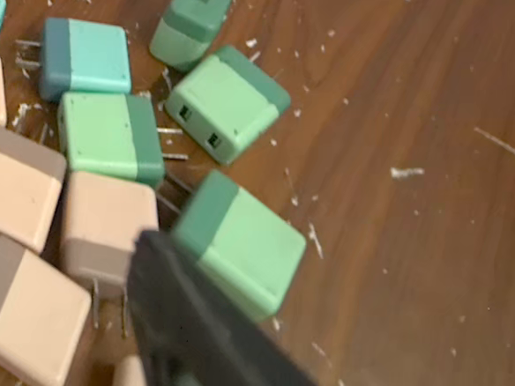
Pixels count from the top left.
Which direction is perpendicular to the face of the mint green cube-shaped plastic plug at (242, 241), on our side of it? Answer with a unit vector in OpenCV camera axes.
(0.46, -0.33, -0.83)

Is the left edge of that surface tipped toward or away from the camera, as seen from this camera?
Toward

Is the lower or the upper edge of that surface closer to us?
Lower

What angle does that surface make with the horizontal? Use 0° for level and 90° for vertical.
4°

